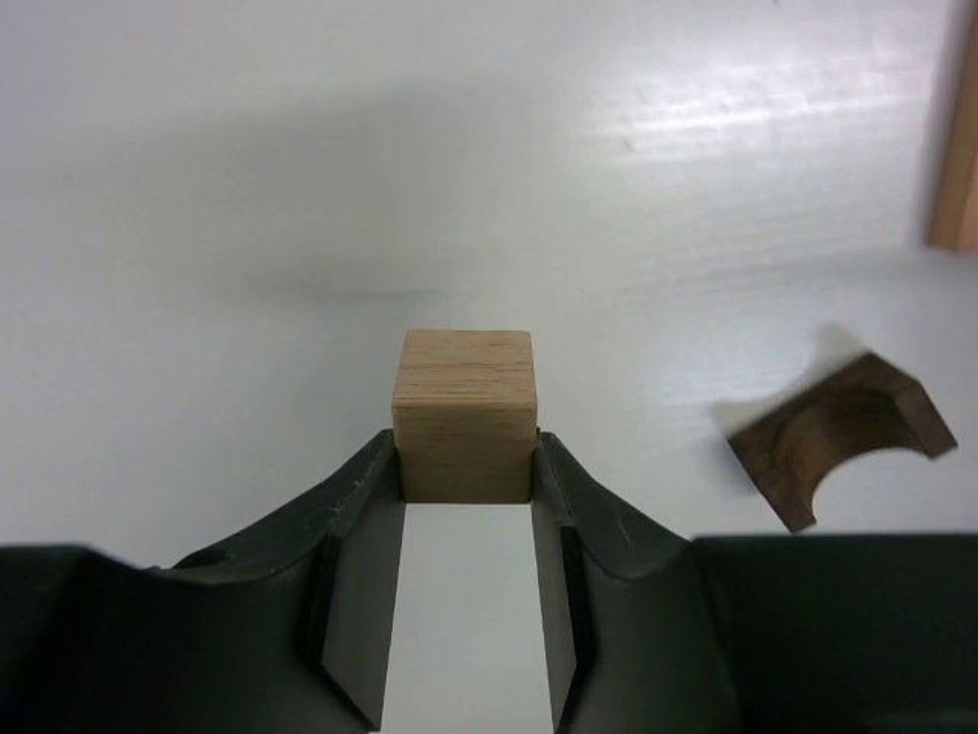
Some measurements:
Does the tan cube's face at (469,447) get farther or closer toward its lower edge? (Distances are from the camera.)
farther
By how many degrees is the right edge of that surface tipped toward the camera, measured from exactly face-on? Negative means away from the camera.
6
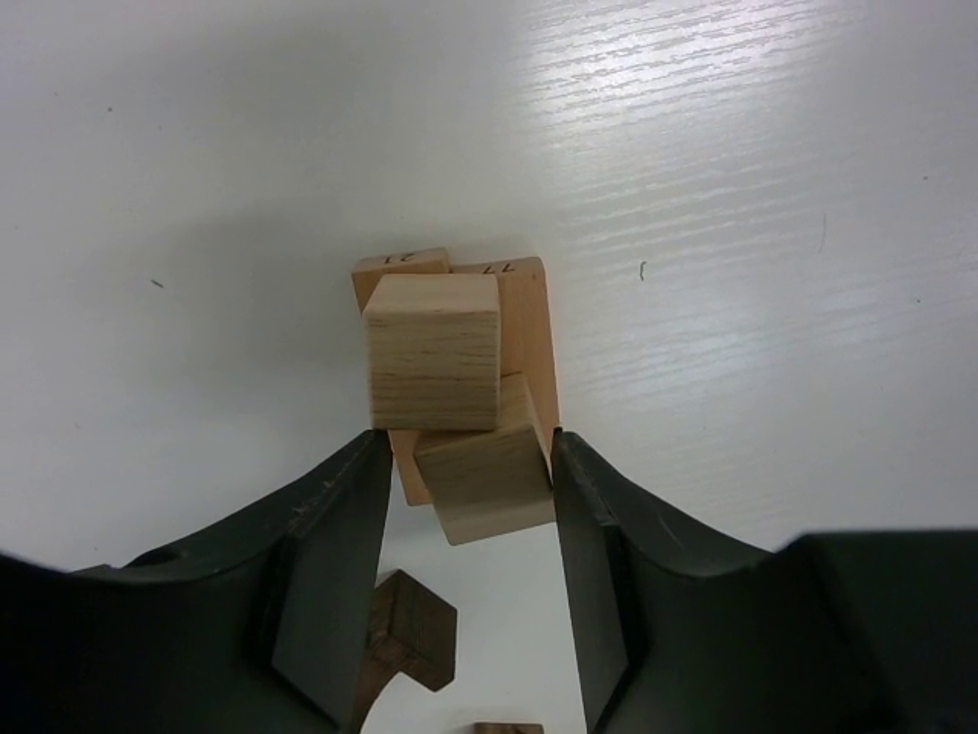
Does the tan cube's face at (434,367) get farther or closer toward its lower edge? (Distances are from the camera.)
farther
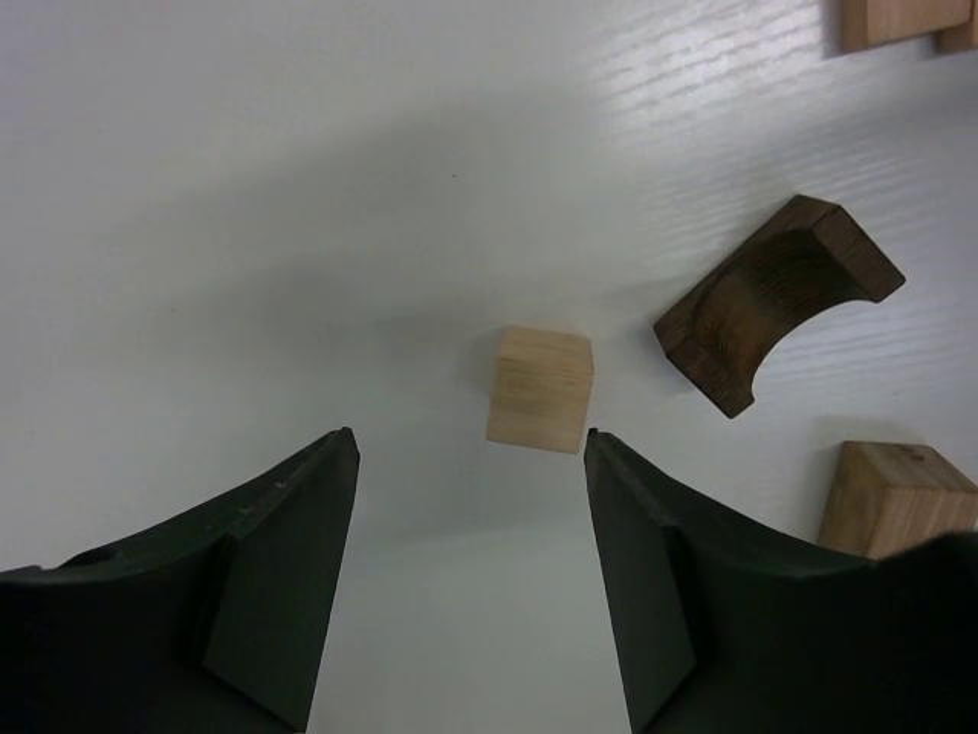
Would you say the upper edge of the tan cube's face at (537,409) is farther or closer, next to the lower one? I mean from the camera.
closer
